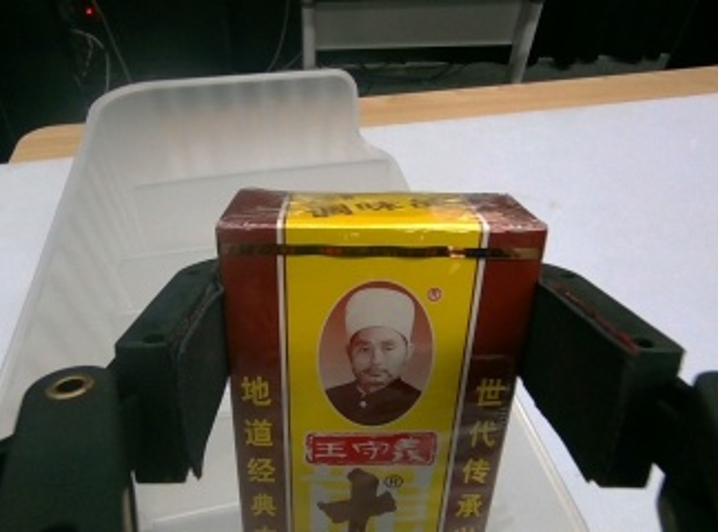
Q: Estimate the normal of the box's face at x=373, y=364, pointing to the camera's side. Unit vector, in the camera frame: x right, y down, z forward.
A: x=0.08, y=0.26, z=-0.96
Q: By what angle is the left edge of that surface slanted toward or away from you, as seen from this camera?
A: 6 degrees toward
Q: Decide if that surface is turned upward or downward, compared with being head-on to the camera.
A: down
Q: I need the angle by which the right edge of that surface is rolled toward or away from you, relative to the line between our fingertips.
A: 1 degree away
